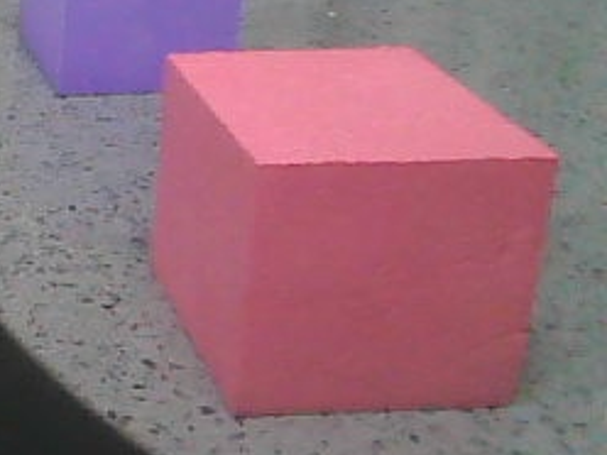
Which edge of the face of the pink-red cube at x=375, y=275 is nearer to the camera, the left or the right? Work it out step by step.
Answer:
Normal (right, down, forward): (0.33, 0.48, -0.81)
Result: The left edge.
